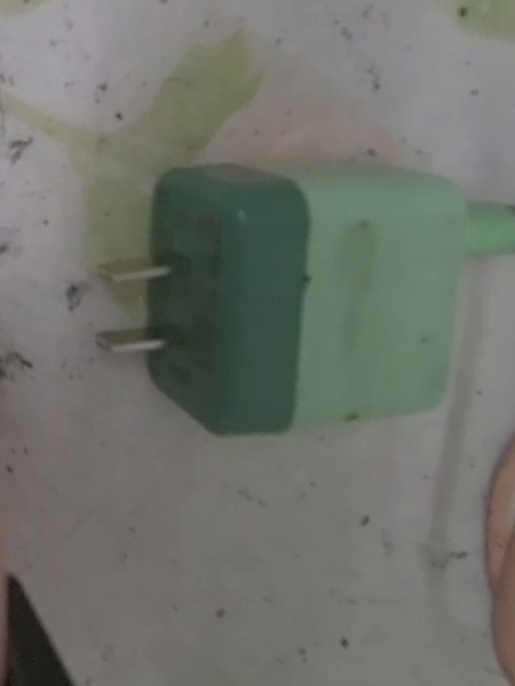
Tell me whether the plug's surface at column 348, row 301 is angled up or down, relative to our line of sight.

Down.

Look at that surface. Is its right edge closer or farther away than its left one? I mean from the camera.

Farther away.

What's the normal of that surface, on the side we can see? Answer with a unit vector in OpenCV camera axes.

(0.58, 0.31, -0.75)

